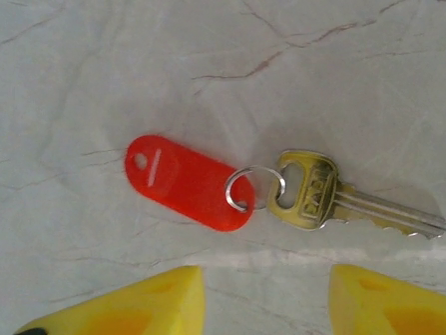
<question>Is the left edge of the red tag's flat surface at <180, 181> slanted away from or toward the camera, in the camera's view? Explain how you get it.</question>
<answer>Normal (right, down, forward): (-0.37, 0.18, -0.91)
Result: Away</answer>
